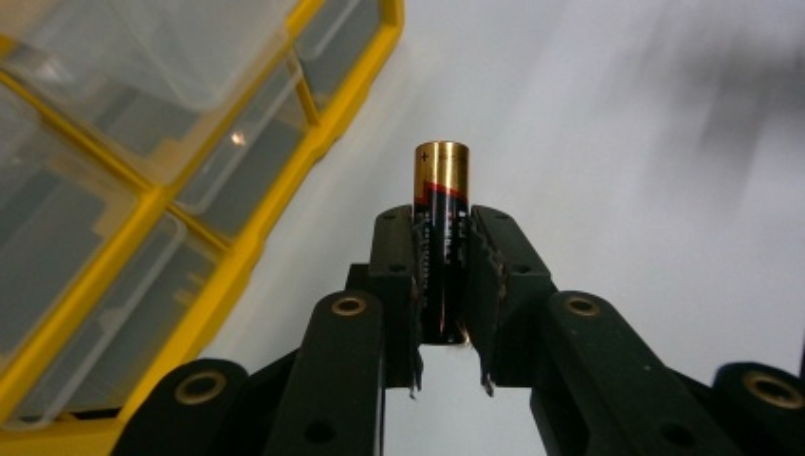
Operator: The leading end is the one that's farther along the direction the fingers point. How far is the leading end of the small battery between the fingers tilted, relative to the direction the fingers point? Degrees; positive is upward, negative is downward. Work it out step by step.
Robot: Ends: upper (442, 141); lower (441, 343)
Axis, lower to upper (right, down, forward): (0.02, -1.00, 0.09)
Fingers: (0.00, -0.30, 0.95)
Result: 68
